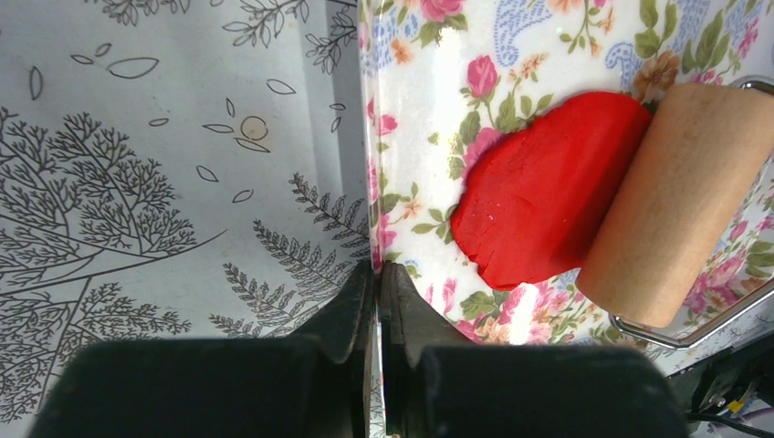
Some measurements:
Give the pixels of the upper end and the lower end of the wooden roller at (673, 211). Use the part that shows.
(733, 87) and (622, 318)

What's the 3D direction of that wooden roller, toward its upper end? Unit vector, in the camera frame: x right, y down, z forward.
[0.21, -0.92, -0.32]

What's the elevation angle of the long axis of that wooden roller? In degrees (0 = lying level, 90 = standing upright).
2°

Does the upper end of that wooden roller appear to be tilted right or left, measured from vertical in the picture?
right

